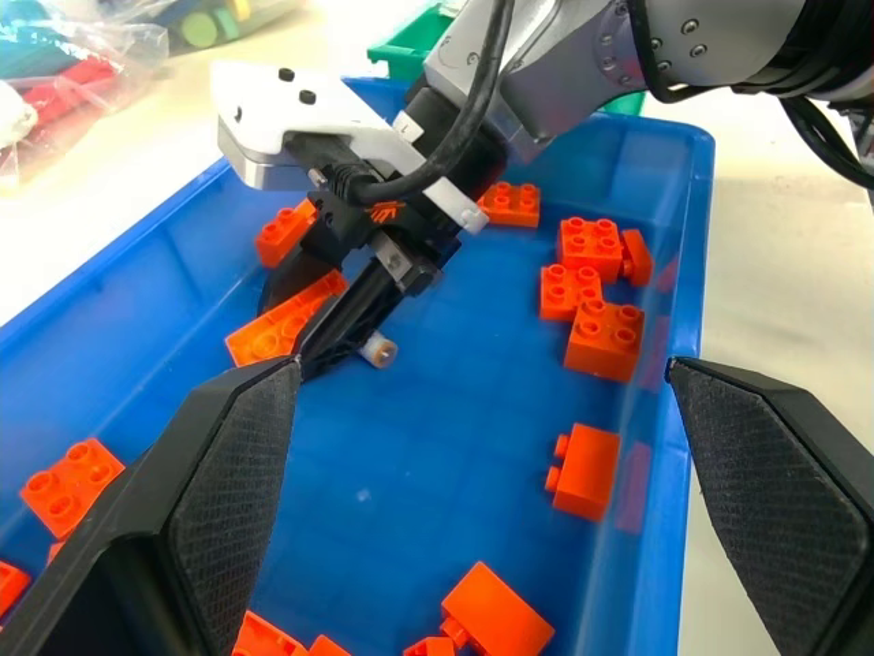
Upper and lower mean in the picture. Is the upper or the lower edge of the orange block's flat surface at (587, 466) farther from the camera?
the upper edge

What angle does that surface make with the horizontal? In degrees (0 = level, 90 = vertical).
6 degrees

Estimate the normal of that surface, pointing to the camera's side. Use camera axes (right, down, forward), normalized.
(-0.06, -0.65, -0.76)

